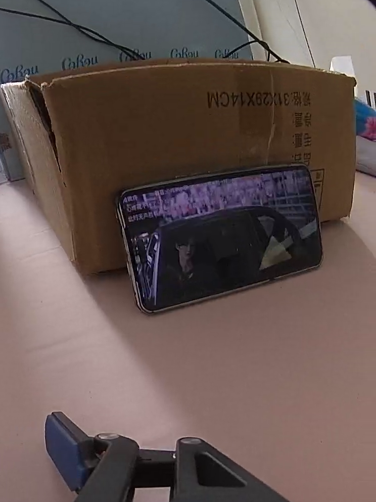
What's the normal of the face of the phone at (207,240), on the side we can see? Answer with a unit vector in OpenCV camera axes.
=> (0.43, 0.06, -0.90)
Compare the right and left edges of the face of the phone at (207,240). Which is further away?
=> right
